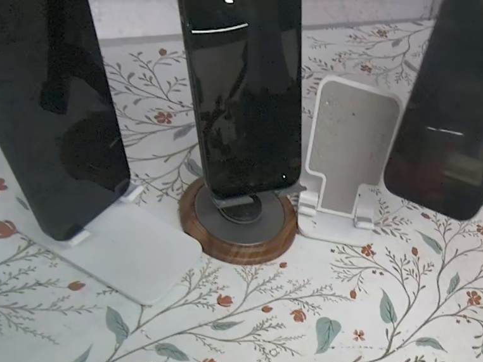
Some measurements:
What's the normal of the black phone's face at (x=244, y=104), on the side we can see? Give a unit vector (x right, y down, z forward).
x=0.36, y=0.30, z=-0.88
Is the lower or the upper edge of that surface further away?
The lower edge
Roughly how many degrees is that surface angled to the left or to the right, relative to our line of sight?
To the right by 22 degrees
